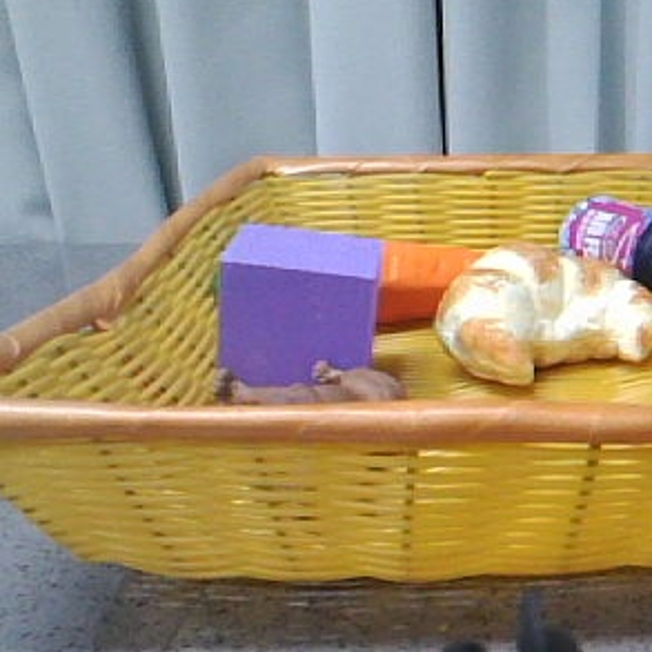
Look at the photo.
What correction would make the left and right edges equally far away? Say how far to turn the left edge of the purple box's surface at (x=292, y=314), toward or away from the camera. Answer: Turn it toward the camera by 6 degrees
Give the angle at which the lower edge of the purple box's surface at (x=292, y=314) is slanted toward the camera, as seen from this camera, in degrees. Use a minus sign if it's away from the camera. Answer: -14
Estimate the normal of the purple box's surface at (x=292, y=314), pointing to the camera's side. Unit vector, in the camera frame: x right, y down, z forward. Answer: (-0.07, 0.24, -0.97)
